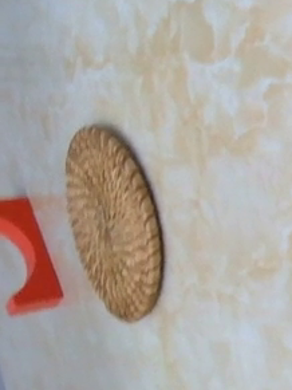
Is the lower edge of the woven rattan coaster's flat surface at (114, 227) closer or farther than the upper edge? farther
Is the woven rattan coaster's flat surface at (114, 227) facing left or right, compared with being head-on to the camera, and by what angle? left by 71°
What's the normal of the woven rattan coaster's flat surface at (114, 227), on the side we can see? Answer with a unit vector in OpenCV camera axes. (-0.92, 0.14, -0.36)
